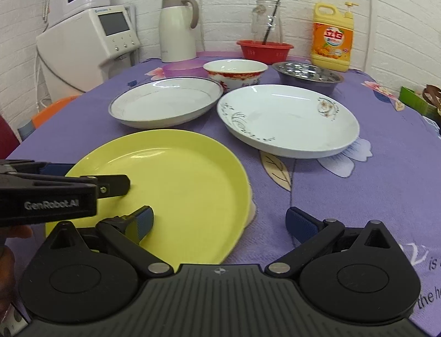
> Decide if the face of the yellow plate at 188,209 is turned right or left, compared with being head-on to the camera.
left
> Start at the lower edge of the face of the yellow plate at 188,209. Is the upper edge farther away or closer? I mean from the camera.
farther away
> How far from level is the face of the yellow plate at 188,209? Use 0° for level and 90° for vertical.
3 degrees
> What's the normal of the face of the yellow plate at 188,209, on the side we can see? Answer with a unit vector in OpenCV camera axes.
(-0.08, -0.73, -0.67)
